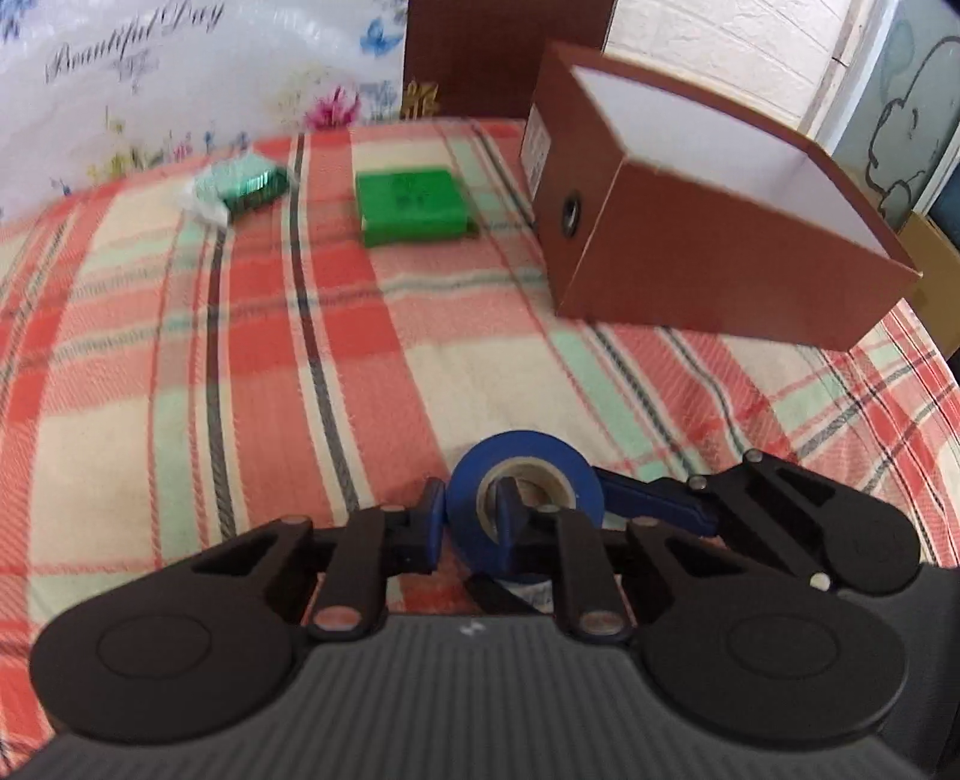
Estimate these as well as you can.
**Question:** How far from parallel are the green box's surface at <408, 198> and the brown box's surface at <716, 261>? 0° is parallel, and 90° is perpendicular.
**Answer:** 90 degrees

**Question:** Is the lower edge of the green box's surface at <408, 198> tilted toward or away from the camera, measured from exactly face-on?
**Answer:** toward

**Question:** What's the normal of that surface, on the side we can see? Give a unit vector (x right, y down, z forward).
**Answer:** (0.16, -0.49, -0.86)

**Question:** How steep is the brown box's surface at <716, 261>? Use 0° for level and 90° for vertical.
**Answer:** 86 degrees

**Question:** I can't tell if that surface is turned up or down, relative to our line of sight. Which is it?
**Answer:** down

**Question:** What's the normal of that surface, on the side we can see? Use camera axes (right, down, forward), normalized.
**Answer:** (0.07, 0.87, -0.48)

